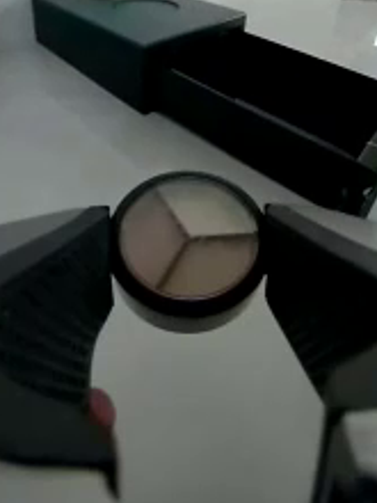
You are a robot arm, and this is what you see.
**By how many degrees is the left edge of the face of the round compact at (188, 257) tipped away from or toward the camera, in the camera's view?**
Away by 7 deg.

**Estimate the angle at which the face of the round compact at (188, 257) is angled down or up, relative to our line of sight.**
Up by 14 deg.

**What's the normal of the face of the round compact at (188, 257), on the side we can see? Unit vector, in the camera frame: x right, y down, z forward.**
x=-0.12, y=-0.26, z=-0.96

